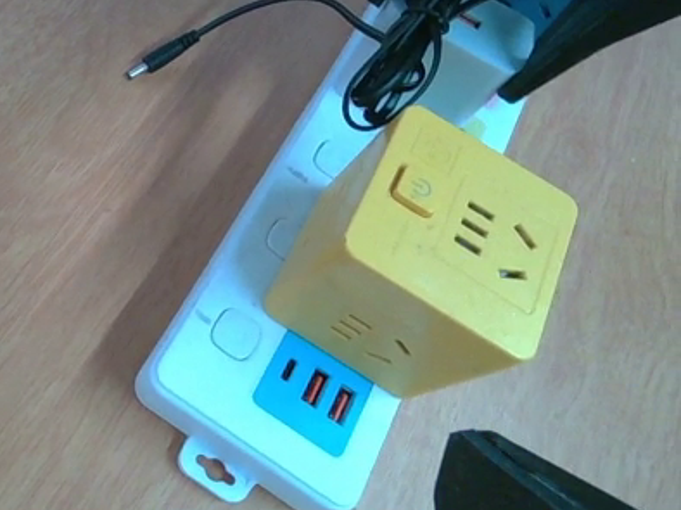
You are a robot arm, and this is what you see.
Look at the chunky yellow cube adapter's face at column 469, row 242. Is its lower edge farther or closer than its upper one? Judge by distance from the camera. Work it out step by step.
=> Normal (right, down, forward): [0.46, -0.36, -0.82]
Result: closer
